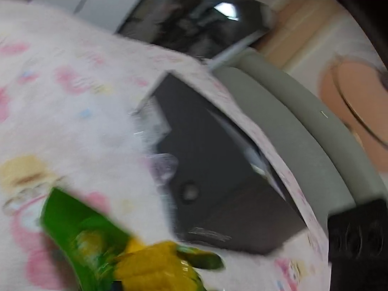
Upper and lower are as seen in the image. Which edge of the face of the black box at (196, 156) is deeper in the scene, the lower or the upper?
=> upper
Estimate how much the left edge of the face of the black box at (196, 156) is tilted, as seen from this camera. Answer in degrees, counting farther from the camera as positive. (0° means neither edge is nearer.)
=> 40
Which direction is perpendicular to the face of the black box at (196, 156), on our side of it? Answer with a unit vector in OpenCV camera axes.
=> x=-0.61, y=-0.39, z=-0.69
